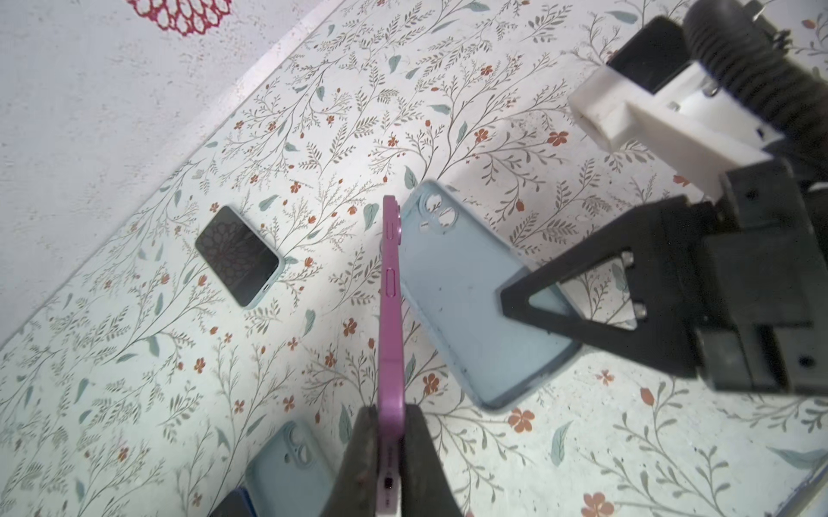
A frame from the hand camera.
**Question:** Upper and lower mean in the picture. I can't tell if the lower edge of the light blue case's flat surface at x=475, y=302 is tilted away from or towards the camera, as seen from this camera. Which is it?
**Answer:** towards the camera

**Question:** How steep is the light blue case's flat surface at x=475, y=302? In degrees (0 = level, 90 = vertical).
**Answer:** 5°

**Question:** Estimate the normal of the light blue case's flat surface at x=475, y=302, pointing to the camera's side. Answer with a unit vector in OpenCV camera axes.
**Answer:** x=-0.20, y=-0.28, z=-0.94

